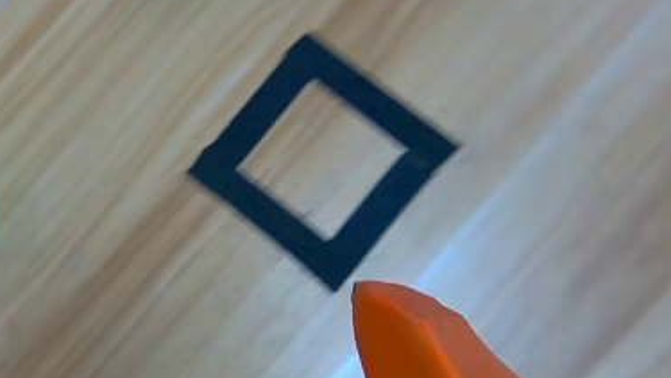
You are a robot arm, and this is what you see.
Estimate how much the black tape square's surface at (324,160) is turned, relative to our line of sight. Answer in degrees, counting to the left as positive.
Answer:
-7
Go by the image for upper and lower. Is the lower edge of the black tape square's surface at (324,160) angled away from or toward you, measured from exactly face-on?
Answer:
toward me
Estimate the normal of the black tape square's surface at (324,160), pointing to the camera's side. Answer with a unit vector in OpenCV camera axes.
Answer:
(0.13, -0.19, -0.97)
